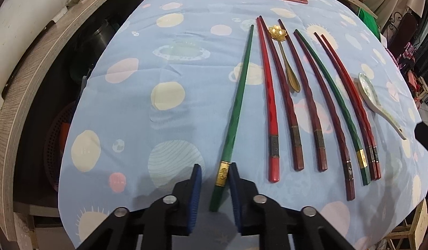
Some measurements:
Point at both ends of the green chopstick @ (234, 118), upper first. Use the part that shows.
(252, 24) and (212, 211)
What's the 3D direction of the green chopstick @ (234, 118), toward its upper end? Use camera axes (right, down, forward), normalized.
x=0.24, y=-0.88, z=0.40
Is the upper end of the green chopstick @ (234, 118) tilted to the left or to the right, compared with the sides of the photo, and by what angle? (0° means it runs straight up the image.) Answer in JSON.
{"direction": "right", "degrees": 12}
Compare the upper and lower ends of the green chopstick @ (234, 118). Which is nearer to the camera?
the lower end
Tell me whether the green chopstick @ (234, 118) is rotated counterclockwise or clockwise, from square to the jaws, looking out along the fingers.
CW
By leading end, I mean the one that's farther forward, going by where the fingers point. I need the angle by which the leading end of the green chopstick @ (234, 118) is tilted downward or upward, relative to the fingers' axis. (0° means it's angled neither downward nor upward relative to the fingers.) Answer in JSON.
{"direction": "up", "degrees": 50}
